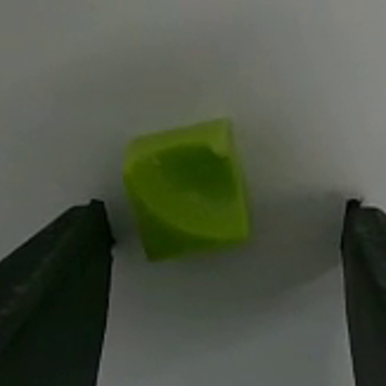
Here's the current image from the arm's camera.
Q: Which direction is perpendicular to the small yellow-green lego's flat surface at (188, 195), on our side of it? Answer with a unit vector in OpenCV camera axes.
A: (0.03, 0.14, -0.99)
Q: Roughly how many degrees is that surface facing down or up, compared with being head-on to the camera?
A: 8° down.
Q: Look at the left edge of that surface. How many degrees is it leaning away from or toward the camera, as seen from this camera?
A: 1° toward the camera.
